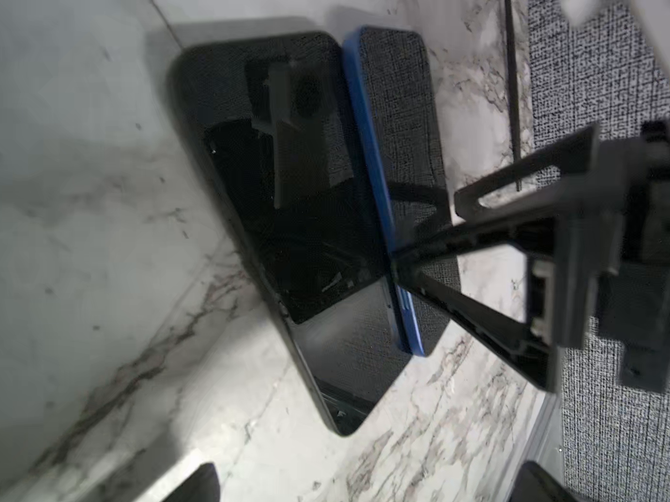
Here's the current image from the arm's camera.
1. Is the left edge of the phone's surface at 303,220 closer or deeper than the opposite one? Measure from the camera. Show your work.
Normal (right, down, forward): [0.67, -0.02, -0.74]
Result: closer
